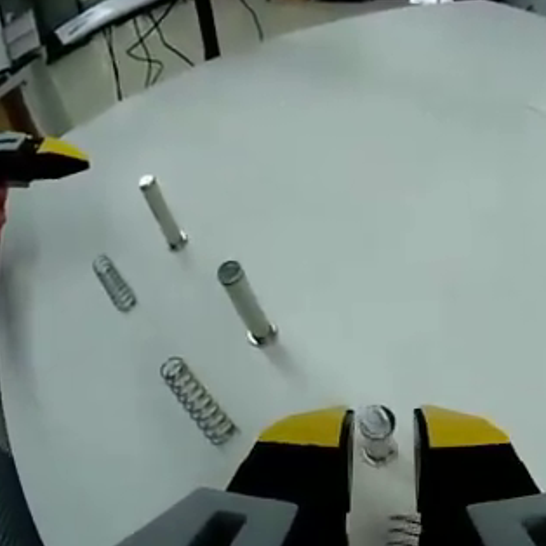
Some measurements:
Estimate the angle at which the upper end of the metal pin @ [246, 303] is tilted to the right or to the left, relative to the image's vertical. 28° left.
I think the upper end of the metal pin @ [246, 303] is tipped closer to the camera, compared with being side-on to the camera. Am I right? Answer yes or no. Yes.
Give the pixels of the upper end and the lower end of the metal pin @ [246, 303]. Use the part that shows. [225, 262] and [267, 343]
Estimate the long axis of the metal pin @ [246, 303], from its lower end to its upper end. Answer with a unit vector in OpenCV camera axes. x=-0.22, y=-0.61, z=-0.76
